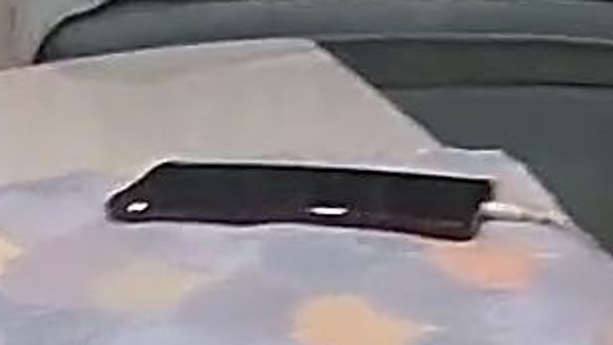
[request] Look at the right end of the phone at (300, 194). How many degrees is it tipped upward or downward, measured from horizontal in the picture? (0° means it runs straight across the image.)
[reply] 3 degrees downward
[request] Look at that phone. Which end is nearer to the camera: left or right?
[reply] the right end
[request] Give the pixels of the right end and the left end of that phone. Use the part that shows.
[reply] (492, 210) and (107, 192)
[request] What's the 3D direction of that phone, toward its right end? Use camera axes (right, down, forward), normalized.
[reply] x=0.96, y=0.02, z=-0.26
